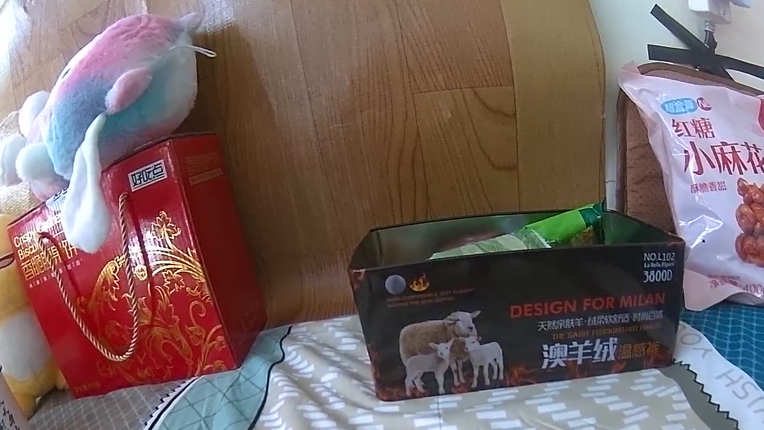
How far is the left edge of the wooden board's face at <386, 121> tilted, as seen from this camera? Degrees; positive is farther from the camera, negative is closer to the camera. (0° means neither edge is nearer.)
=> 3
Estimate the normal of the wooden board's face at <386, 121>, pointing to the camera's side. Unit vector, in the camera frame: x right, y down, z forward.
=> [-0.05, 0.24, -0.97]
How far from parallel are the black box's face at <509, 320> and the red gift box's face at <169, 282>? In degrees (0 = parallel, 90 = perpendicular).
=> 5 degrees
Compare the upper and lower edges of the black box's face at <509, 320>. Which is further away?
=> Lower
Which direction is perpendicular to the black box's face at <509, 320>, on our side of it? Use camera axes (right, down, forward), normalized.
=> [-0.06, 0.15, -0.99]
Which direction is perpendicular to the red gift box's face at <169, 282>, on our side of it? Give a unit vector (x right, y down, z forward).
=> [0.01, 0.18, -0.98]
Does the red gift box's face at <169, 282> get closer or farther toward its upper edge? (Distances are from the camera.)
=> Closer
